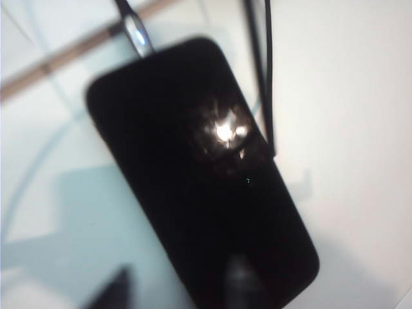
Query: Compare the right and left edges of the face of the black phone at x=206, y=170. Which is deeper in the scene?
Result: The right edge
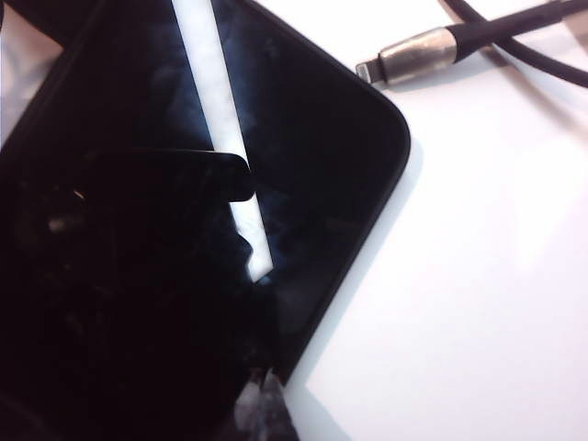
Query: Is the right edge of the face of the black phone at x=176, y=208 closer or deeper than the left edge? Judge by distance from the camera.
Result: Closer
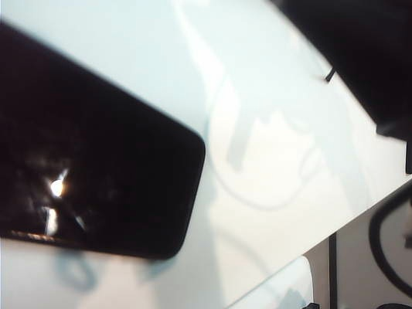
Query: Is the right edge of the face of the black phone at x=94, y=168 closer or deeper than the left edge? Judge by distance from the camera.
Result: Deeper
